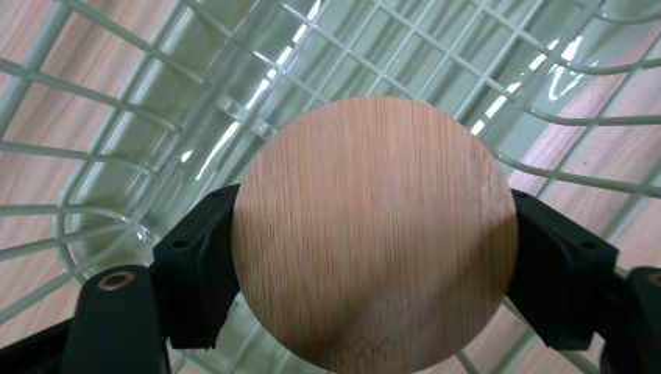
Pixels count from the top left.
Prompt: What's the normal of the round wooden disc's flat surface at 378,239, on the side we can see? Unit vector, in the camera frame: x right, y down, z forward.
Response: x=-0.05, y=0.06, z=-1.00

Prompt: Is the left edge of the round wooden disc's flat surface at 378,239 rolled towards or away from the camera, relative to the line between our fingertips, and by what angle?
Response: 3° away.

